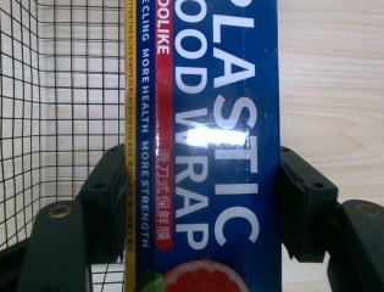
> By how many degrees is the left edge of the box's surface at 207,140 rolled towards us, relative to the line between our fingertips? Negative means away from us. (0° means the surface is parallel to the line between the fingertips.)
8
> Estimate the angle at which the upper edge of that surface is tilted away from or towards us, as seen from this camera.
7 degrees away from us.
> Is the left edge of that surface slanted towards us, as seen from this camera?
Yes.
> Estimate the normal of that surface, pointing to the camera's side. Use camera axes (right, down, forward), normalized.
x=0.21, y=-0.09, z=-0.97
